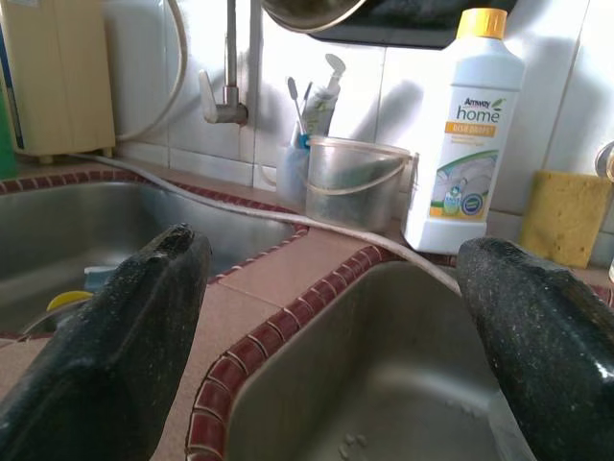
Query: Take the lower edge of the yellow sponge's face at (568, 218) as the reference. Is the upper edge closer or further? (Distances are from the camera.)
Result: closer
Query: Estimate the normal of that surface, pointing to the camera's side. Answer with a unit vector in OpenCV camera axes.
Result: x=-0.43, y=0.21, z=-0.88
